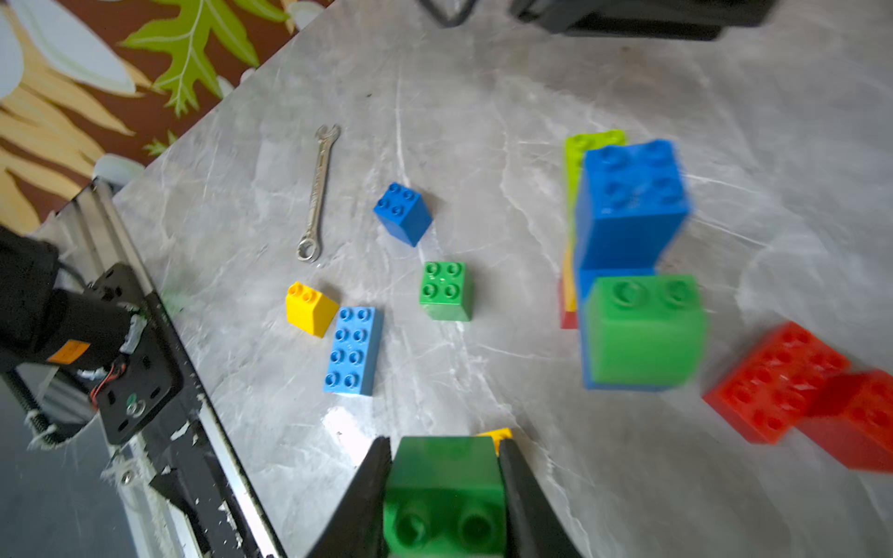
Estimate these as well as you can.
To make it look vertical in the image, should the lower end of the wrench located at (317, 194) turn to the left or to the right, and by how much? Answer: turn it 9° right
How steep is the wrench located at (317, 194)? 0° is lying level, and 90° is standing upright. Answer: 1°
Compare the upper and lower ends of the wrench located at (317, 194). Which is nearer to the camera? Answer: lower
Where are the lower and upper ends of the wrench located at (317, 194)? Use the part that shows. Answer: (307, 262) and (329, 122)
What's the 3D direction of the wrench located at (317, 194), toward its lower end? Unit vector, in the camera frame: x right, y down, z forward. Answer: (0.05, 0.90, -0.44)
